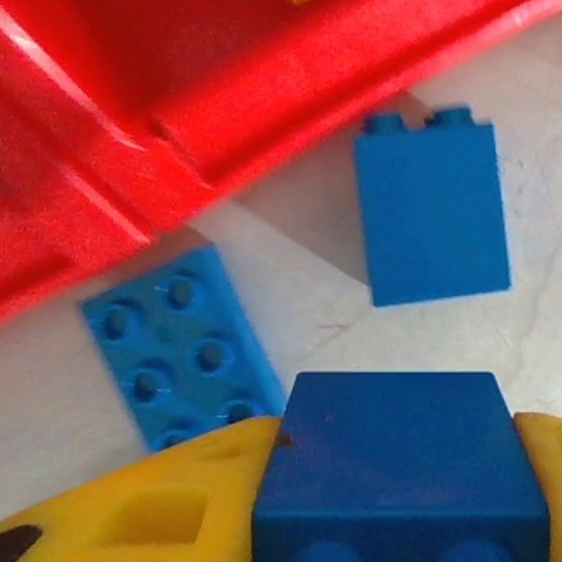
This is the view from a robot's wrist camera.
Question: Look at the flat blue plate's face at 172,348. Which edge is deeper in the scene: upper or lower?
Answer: lower

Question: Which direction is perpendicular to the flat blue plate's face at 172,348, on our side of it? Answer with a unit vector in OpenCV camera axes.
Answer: (-0.06, 0.11, -0.99)

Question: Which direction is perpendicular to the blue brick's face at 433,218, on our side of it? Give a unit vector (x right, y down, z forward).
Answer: (-0.08, 0.10, -0.99)

